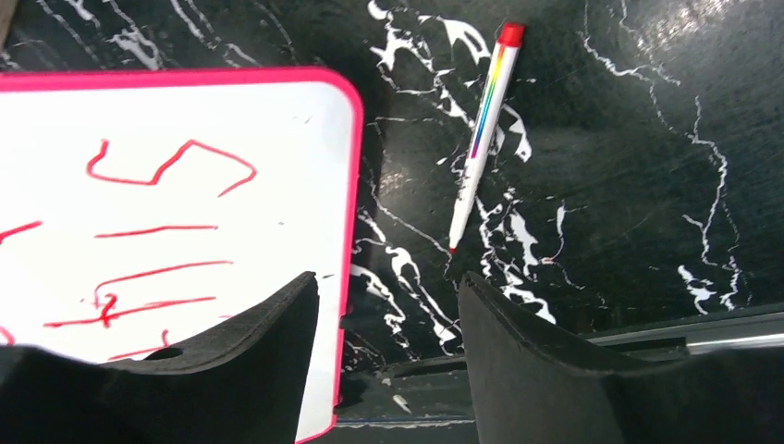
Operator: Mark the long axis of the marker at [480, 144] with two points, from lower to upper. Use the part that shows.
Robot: [450, 252] and [513, 23]
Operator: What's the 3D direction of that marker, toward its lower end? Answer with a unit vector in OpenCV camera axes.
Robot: [-0.09, 0.74, 0.67]
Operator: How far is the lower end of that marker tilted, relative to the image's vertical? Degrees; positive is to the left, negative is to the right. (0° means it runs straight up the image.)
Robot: 15
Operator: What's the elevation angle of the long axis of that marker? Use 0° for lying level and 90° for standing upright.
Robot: 2°
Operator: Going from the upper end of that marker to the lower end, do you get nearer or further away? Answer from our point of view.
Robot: further away
